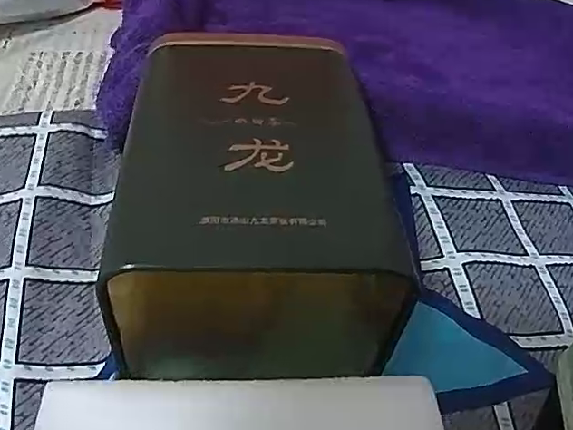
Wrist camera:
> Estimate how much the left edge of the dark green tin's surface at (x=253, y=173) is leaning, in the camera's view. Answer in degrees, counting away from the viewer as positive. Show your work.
Normal (right, down, forward): [0.09, -0.71, -0.70]
Result: -4
